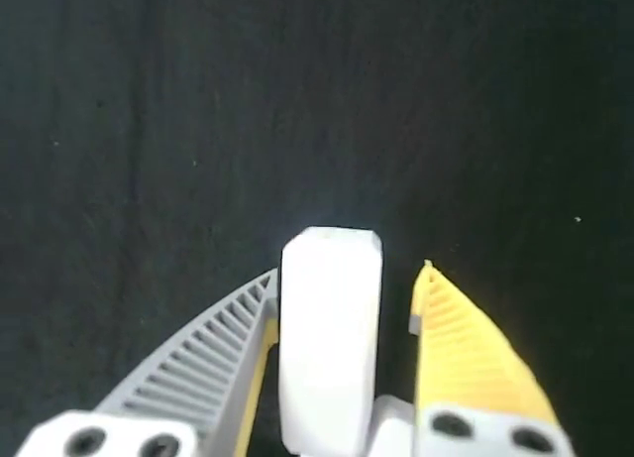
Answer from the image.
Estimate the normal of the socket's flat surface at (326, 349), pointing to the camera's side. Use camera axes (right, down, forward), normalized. [-0.23, 0.15, -0.96]
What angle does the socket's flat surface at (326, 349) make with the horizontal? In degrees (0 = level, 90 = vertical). 16 degrees
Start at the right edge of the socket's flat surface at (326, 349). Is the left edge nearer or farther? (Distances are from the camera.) farther
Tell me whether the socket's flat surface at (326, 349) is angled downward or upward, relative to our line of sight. down
